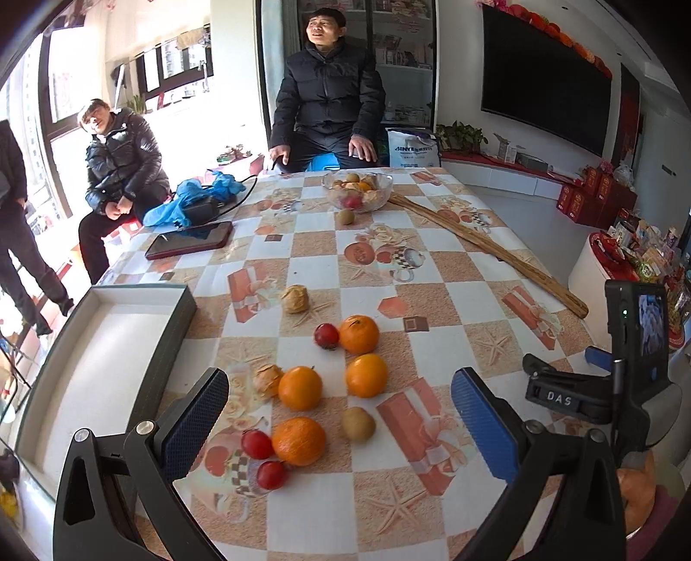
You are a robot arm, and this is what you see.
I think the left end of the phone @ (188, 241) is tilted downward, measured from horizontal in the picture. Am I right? yep
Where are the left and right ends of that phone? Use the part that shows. (144, 251) and (233, 232)
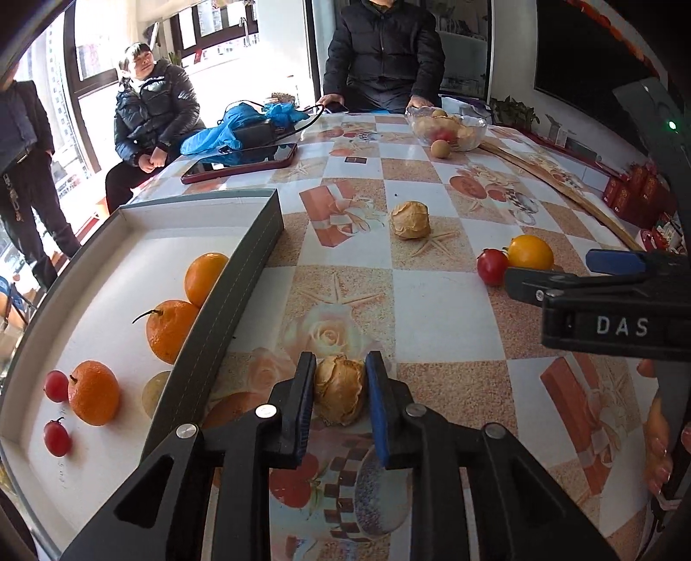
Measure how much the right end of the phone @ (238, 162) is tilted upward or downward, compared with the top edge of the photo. 11 deg up
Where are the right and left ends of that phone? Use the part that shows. (298, 153) and (180, 176)
